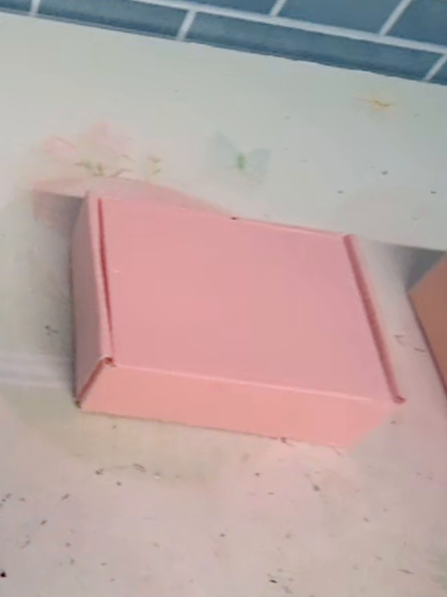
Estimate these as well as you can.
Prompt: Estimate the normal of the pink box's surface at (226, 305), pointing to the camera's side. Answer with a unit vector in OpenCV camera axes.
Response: [0.45, -0.56, -0.69]

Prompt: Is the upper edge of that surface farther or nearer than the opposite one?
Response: Farther

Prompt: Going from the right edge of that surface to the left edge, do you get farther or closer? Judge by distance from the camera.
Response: Closer

